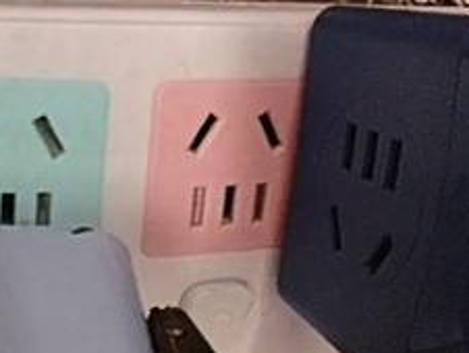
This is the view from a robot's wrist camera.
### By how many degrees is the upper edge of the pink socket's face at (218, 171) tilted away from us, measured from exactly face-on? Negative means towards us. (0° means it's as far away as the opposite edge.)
-19

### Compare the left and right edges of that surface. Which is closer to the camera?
Left

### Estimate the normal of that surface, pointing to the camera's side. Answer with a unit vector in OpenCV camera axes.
(0.41, 0.30, -0.86)

